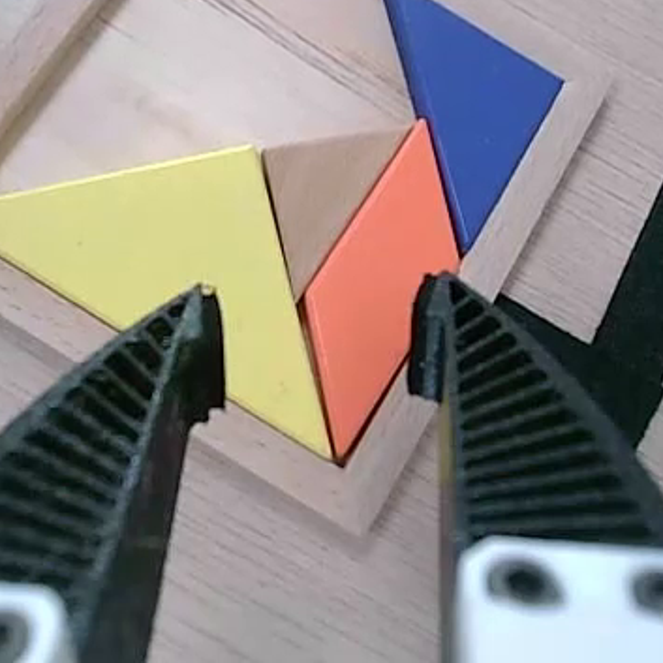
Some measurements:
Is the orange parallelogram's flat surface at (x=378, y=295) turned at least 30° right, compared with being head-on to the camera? nope
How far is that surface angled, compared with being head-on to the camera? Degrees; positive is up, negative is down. 5
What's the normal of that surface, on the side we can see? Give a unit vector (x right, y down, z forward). [0.20, -0.04, -0.98]
